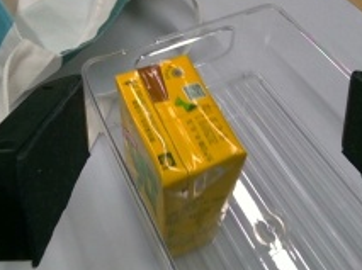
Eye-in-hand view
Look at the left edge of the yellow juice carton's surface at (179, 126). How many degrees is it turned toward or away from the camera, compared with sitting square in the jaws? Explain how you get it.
Normal (right, down, forward): (0.02, -0.52, -0.86)
Line between the fingertips: (1.00, 0.00, 0.00)
Result: 1 deg toward
